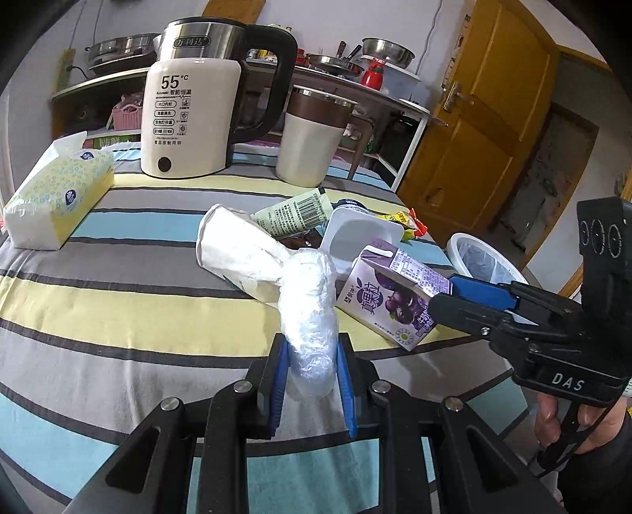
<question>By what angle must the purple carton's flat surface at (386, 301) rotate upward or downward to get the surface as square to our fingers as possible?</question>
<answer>turn it up by 14 degrees</answer>
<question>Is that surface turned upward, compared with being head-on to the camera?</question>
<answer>no</answer>
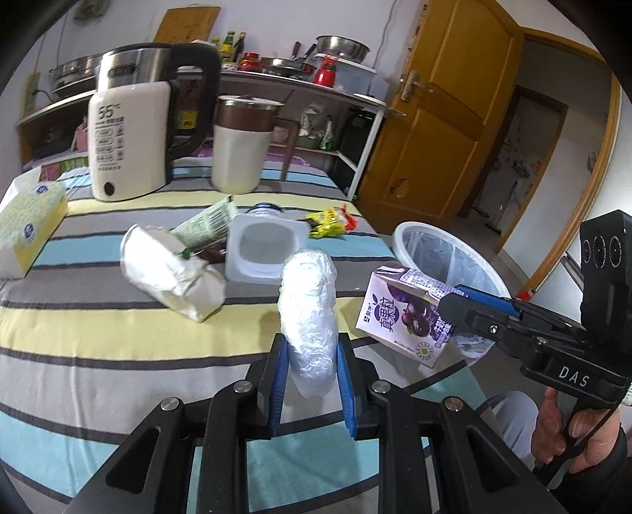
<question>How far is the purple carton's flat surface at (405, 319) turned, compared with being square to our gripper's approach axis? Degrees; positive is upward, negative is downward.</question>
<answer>-2</answer>
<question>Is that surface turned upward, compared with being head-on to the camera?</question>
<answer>no</answer>
